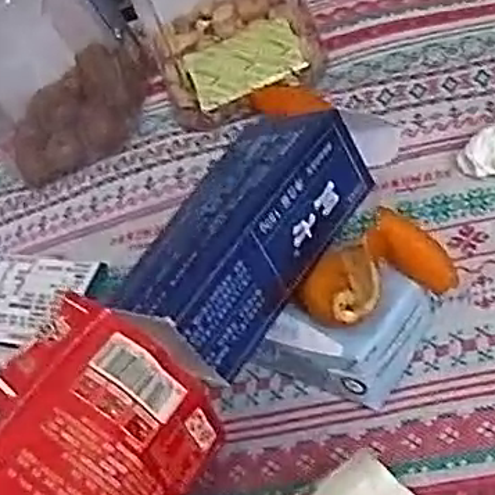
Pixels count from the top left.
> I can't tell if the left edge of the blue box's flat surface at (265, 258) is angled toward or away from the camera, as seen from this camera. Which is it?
Toward the camera.
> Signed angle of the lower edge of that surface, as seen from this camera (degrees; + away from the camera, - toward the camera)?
6
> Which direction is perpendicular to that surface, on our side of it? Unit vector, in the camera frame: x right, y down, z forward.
[0.68, 0.07, -0.73]
